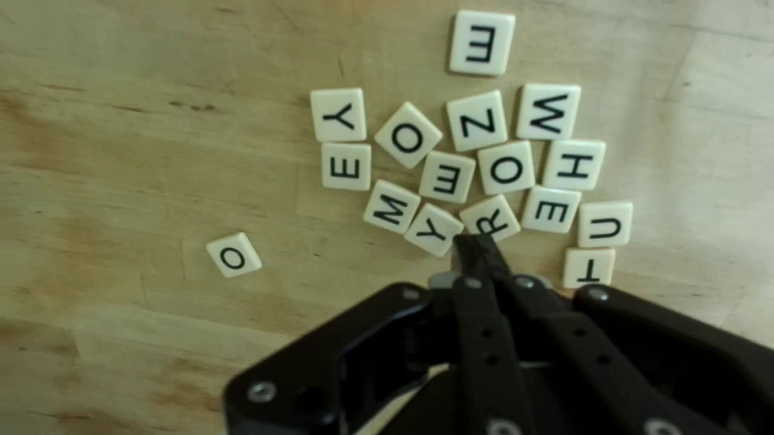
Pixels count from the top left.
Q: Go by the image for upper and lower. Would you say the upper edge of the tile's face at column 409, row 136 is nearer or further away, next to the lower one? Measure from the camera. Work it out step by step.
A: Normal (right, down, forward): (-0.09, 0.47, -0.88)
Result: nearer
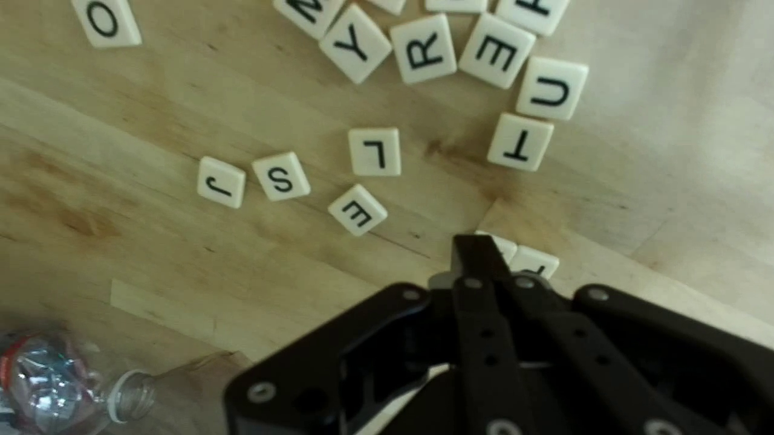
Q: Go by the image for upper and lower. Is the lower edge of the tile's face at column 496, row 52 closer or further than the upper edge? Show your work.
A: Normal (right, down, forward): (-0.17, 0.55, -0.82)
Result: further
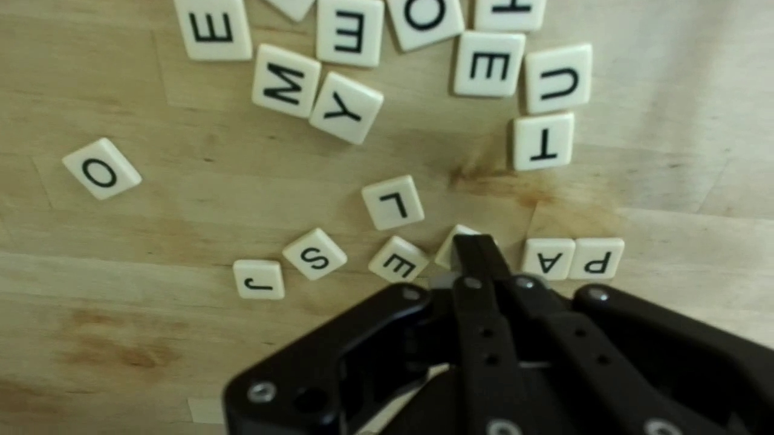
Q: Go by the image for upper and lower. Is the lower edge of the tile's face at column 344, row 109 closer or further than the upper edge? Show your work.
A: Normal (right, down, forward): (-0.03, 0.55, -0.83)
Result: further
